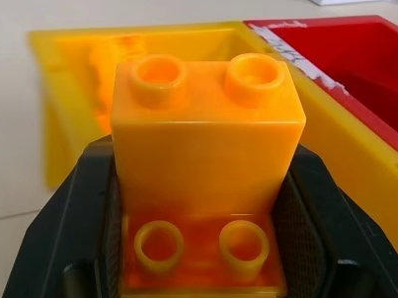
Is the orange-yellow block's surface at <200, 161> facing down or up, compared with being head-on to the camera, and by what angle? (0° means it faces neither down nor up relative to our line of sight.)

41 degrees down

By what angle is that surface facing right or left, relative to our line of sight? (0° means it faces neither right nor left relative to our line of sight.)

5 degrees right

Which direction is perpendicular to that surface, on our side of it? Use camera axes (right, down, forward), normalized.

x=0.07, y=0.63, z=-0.77

